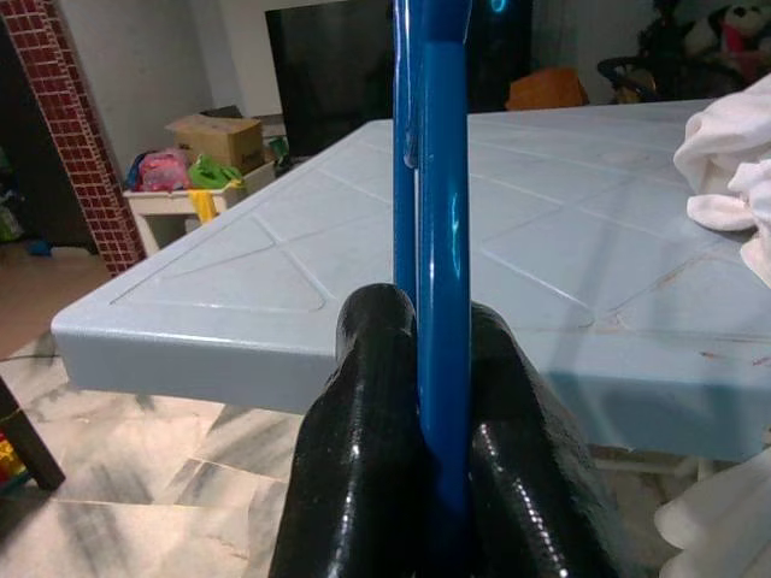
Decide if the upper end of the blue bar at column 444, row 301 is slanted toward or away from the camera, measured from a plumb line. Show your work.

Ends: upper column 441, row 34; lower column 447, row 576
Axis, lower to upper (right, down, forward): x=0.01, y=-0.98, z=0.18
Up: x=-0.09, y=-0.89, z=-0.46
Result: Away

